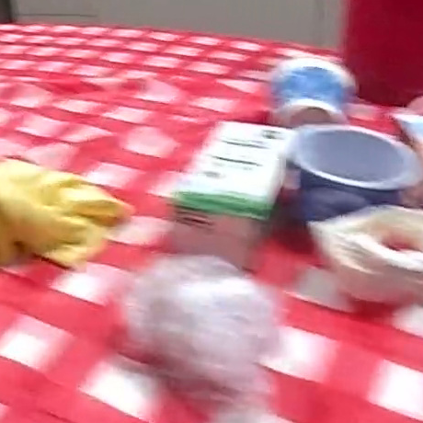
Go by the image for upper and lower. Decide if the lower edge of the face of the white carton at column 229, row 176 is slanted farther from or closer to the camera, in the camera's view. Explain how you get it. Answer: Normal (right, down, forward): [0.02, -0.86, -0.52]
Result: Closer to the camera.
